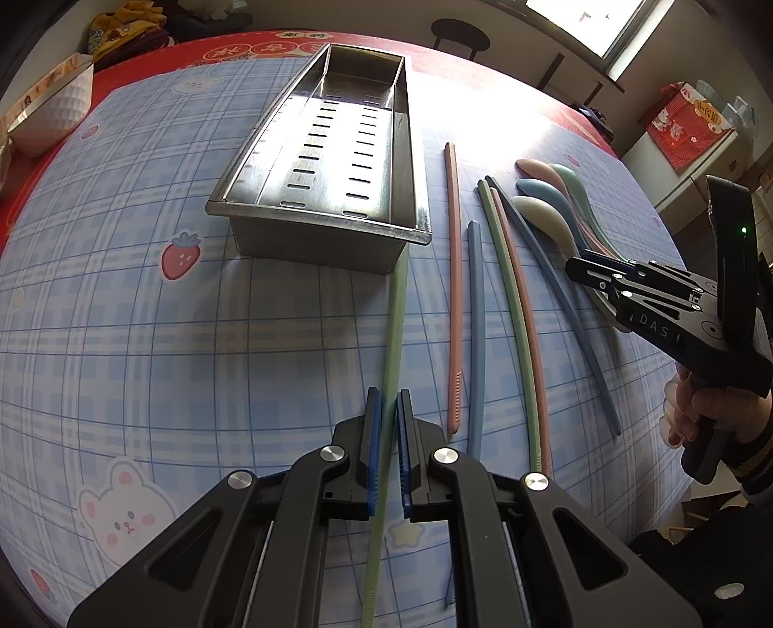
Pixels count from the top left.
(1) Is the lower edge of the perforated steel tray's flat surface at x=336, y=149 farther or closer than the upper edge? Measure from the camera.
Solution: closer
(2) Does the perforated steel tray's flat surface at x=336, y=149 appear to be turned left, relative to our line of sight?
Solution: no
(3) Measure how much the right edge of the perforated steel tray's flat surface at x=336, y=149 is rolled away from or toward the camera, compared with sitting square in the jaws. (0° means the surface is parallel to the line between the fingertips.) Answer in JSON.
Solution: {"direction": "away", "degrees": 13}
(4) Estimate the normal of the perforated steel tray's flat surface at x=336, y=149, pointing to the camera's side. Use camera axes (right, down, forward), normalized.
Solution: [0.24, -0.40, -0.88]
